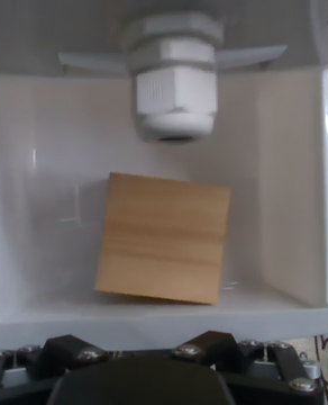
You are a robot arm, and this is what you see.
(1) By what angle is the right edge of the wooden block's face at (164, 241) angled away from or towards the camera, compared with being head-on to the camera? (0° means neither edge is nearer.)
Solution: 5 degrees away
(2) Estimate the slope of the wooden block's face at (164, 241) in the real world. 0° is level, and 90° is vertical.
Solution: 2 degrees
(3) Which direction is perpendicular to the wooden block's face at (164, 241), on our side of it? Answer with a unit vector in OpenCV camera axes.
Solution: [0.09, -0.05, -1.00]
